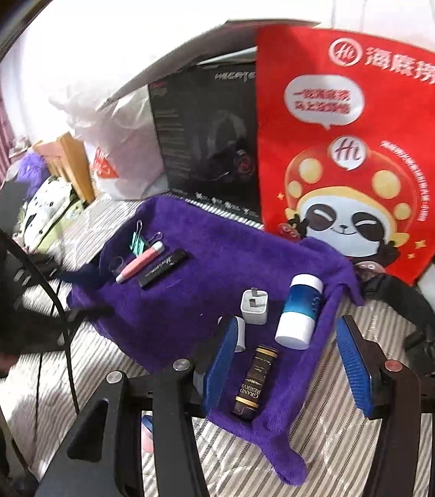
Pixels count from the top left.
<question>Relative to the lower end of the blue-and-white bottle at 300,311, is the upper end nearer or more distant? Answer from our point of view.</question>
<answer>more distant</answer>
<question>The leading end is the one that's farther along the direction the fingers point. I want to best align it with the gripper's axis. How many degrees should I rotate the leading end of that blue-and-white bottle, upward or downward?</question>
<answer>turn it 35° downward</answer>
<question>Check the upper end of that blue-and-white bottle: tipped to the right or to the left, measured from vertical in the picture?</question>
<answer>to the right</answer>
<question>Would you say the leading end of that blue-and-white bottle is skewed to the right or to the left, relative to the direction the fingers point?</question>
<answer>to the right</answer>
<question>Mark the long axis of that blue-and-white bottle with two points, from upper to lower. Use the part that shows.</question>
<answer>311,274 and 288,348</answer>
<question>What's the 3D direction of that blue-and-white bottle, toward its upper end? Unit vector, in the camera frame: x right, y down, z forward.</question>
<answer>[0.46, -0.70, 0.54]</answer>
